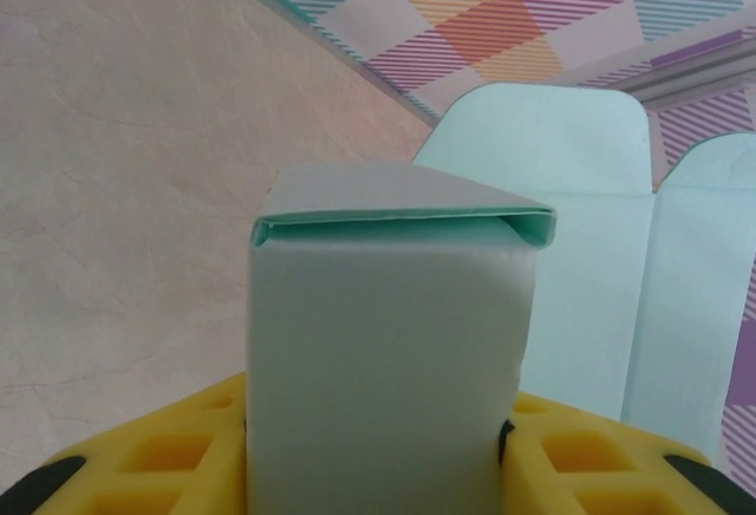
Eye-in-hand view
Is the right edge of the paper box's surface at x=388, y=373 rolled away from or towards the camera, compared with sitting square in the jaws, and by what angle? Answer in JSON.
{"direction": "away", "degrees": 6}
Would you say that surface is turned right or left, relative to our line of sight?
right
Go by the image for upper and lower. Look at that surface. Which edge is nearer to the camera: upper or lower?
upper
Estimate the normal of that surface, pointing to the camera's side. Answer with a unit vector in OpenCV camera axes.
x=0.12, y=0.24, z=-0.96
